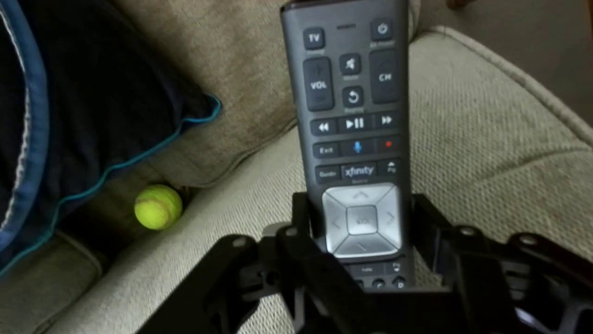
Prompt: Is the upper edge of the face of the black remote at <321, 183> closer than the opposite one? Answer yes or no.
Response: Yes

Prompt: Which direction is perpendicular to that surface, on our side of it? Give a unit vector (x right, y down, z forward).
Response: x=-0.06, y=0.28, z=-0.96

